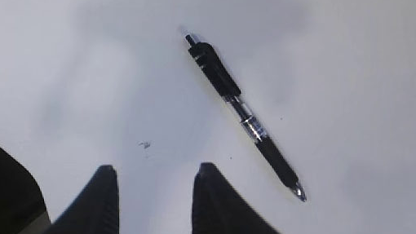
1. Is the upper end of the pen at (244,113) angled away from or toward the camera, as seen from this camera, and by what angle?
9° toward
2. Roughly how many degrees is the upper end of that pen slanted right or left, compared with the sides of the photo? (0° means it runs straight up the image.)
34° left
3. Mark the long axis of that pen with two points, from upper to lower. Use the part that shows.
(189,33) and (304,201)
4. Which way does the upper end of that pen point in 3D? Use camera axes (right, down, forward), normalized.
(-0.56, -0.82, -0.11)
